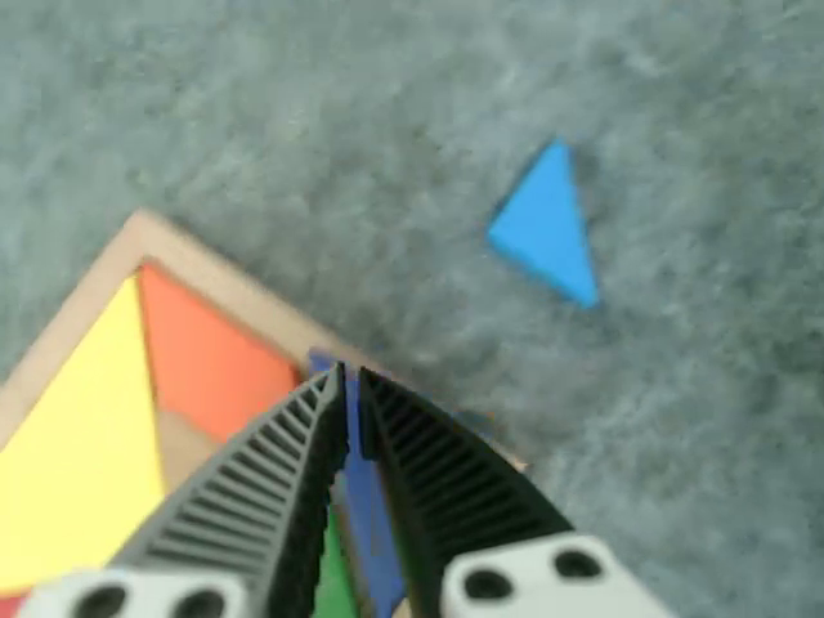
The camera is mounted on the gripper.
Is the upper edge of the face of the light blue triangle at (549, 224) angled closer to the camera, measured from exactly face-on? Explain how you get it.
Normal (right, down, forward): (-0.10, -0.15, -0.98)
Result: no
